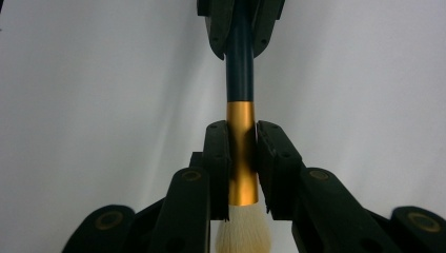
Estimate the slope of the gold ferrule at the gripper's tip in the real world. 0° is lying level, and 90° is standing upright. 9°
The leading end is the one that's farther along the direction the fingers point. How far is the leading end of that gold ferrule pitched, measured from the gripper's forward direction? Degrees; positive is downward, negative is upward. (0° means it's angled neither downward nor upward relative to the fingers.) -71
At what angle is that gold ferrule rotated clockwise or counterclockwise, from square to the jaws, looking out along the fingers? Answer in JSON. {"direction": "CCW", "degrees": 2}
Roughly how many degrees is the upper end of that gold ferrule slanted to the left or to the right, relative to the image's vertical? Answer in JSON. {"direction": "left", "degrees": 1}
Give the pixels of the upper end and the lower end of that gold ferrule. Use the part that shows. <241, 101> and <243, 205>
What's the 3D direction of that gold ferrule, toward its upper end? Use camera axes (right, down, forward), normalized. [-0.02, -1.00, 0.02]
